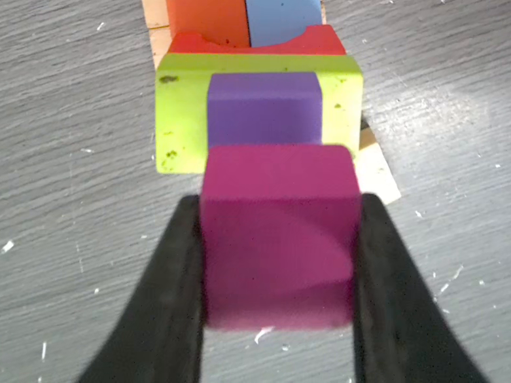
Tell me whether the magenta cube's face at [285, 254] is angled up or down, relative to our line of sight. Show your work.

Normal (right, down, forward): [-0.04, 0.55, -0.84]
Result: Down.

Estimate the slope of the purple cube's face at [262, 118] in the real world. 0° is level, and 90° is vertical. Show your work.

Normal (right, down, forward): [0.01, 0.54, -0.84]
Up: [0.02, 0.56, -0.82]
Result: 2 degrees.

